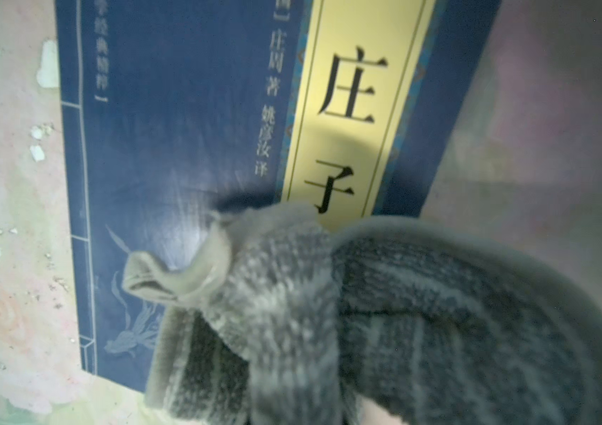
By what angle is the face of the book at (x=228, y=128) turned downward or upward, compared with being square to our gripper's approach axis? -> upward by 11 deg
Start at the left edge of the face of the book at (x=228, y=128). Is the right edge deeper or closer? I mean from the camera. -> closer
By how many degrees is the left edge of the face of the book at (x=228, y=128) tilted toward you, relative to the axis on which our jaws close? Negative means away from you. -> -11
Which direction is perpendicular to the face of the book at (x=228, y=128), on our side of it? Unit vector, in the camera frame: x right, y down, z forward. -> x=-0.13, y=0.25, z=-0.96
